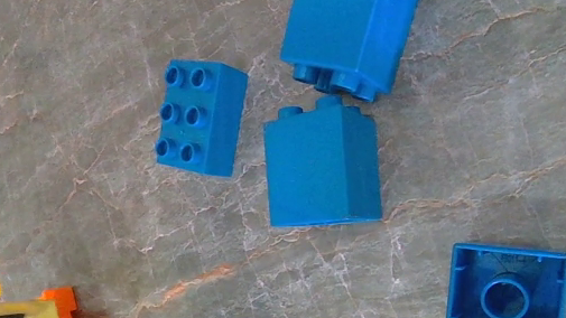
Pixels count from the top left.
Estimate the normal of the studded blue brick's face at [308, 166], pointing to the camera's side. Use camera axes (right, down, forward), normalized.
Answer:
(-0.55, -0.11, -0.83)
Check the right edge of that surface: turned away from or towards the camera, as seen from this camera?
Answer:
towards the camera
